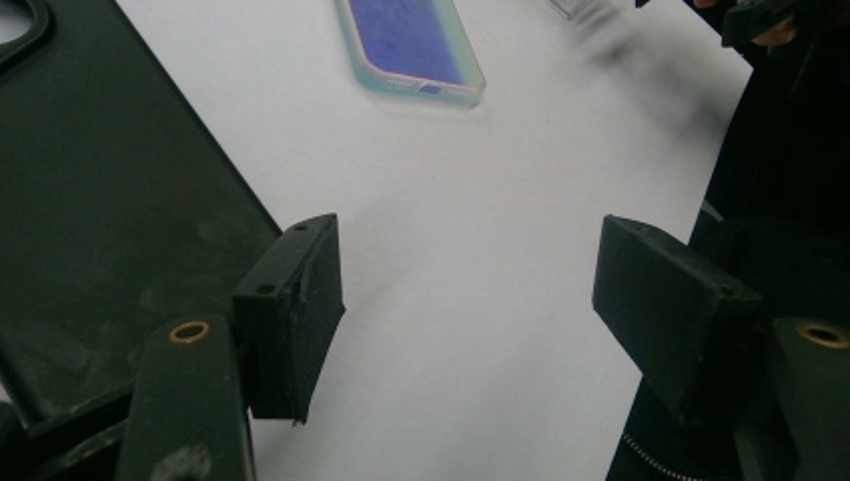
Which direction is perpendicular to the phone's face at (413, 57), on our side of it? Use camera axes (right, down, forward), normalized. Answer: x=0.41, y=-0.44, z=-0.80
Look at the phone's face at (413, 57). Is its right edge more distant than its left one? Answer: Yes.
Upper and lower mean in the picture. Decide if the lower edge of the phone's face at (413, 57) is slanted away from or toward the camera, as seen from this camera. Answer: Toward the camera.
